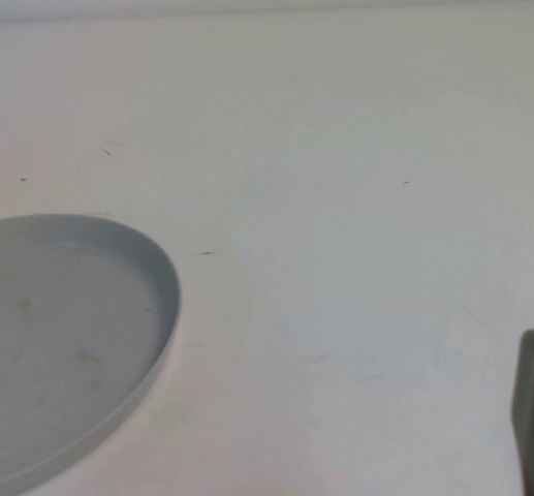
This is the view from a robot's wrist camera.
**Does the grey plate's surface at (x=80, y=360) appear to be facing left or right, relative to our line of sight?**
Left

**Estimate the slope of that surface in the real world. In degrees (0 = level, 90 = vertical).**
2°

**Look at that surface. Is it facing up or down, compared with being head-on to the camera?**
Up

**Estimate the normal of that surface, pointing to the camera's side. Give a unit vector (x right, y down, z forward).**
(-0.10, -0.77, -0.63)

